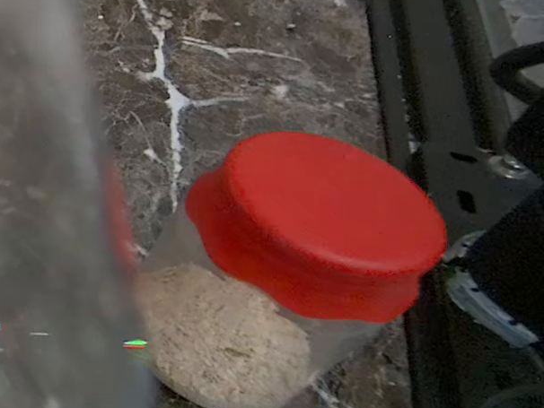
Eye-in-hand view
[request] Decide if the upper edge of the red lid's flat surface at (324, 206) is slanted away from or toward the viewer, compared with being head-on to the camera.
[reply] Away.
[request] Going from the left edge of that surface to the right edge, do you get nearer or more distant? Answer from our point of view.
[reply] More distant.
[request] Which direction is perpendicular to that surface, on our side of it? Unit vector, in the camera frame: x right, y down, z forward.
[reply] [0.40, -0.62, -0.68]
